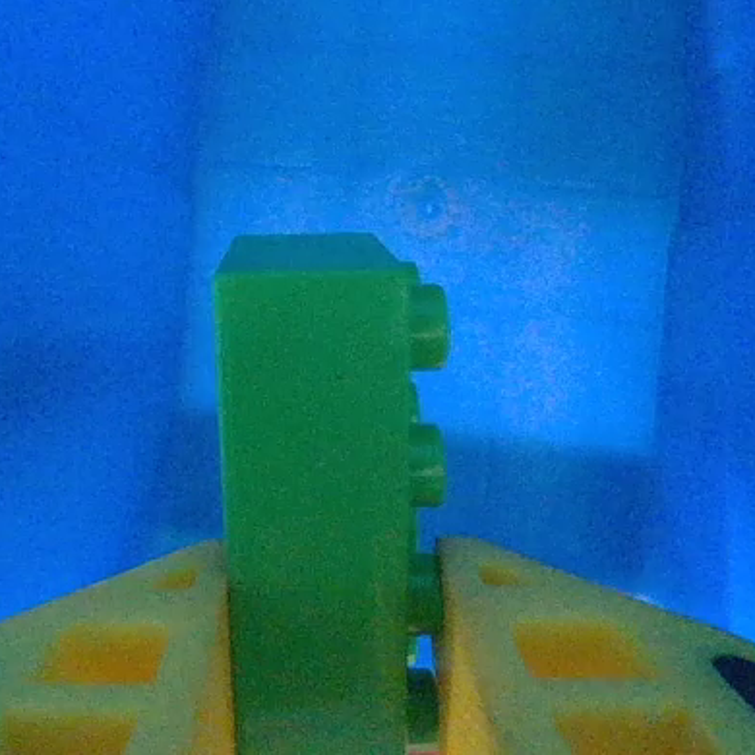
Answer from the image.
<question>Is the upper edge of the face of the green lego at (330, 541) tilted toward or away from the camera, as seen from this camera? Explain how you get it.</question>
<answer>Normal (right, down, forward): (0.11, 0.24, -0.96)
Result: Toward the camera</answer>
